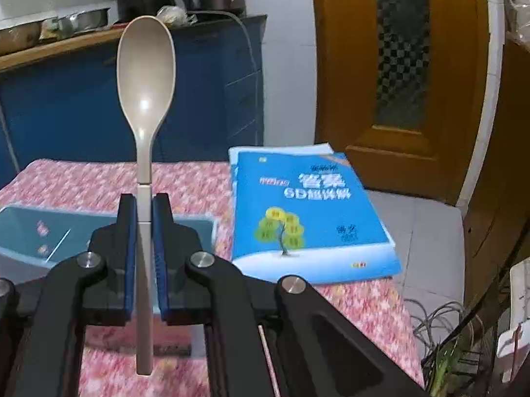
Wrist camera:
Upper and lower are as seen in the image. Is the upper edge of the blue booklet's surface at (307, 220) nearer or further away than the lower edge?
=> Further away
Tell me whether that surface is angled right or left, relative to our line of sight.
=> Right
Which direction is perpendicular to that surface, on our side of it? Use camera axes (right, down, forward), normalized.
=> x=0.12, y=-0.82, z=-0.56
